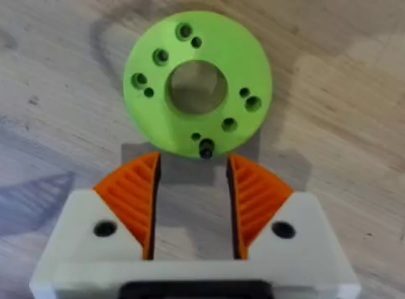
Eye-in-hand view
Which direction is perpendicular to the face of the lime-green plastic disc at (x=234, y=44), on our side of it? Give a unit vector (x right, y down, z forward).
(0.01, 0.45, -0.89)

